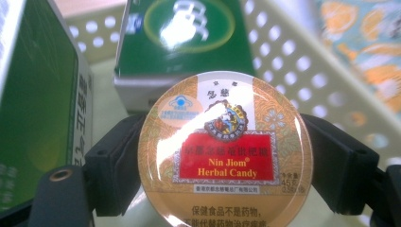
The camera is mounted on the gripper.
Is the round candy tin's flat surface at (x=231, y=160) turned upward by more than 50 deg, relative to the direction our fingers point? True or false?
False
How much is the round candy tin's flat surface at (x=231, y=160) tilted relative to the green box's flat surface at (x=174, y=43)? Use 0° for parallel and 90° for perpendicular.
12 deg
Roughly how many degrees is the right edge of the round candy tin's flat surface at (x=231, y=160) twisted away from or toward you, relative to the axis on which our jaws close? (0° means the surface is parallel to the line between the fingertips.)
0 deg
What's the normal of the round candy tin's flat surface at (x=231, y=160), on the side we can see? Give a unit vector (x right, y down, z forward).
[-0.01, -0.27, -0.96]
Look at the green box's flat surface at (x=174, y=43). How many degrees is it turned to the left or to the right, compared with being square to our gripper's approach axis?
To the right by 5 deg
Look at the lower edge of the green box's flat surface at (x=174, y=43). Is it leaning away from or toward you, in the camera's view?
Toward me
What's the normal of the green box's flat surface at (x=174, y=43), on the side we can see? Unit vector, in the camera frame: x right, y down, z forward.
[0.07, -0.46, -0.89]
